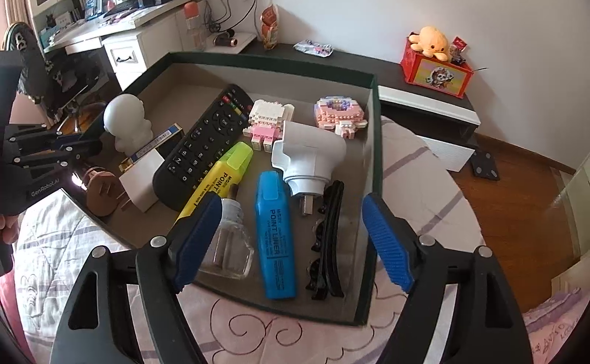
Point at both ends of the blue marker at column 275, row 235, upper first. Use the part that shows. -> column 270, row 170 and column 280, row 299
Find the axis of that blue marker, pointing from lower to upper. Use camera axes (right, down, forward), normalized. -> x=-0.11, y=-0.87, z=0.49
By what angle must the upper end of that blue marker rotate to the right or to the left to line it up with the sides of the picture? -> turn it right by 4°
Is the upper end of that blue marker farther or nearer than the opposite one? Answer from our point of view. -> farther
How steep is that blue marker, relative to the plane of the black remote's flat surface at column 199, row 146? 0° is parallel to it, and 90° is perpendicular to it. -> 15°
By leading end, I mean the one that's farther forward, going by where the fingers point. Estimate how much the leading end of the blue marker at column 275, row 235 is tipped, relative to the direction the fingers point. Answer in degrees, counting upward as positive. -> 35
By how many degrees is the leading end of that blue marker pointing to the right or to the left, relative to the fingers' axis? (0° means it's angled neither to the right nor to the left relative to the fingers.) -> left by 7°
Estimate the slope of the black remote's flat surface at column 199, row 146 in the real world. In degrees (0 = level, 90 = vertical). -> 44°
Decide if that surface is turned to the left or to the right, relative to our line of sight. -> right
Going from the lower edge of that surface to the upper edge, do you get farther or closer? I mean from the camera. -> farther
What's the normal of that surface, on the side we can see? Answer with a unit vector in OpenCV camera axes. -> x=0.68, y=-0.18, z=-0.71
